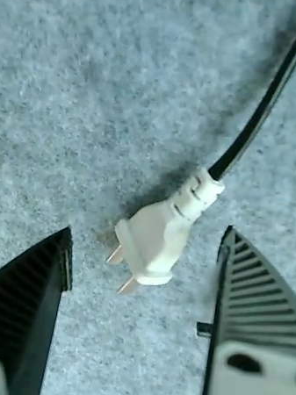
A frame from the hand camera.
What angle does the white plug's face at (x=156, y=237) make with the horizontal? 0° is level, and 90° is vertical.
47°
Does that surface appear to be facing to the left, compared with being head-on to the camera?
yes
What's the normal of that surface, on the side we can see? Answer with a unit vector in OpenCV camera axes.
[-0.60, -0.10, -0.79]
